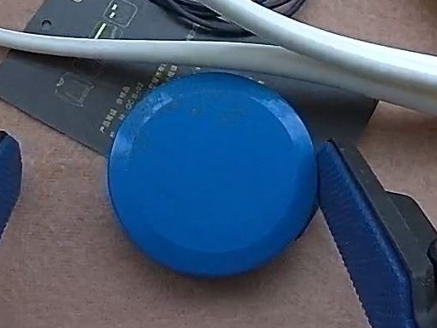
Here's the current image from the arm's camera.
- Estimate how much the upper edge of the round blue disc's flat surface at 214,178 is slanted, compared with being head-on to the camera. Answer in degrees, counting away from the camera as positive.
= 1
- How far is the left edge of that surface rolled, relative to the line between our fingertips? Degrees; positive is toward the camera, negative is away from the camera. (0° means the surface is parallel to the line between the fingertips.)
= -1
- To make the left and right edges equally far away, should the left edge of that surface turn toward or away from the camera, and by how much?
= Turn it 5° away from the camera
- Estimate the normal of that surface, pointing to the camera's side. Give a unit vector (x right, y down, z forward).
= x=0.09, y=-0.04, z=-1.00
